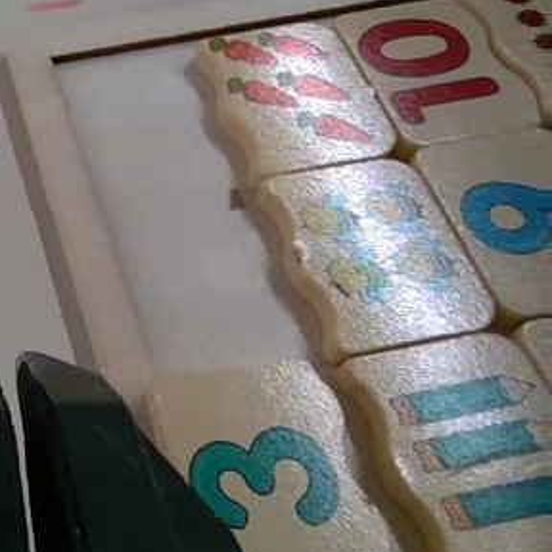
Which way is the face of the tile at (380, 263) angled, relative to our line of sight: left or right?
Right.

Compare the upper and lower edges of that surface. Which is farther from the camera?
Upper.

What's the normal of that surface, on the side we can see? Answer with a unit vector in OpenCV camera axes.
x=0.27, y=-0.49, z=-0.83

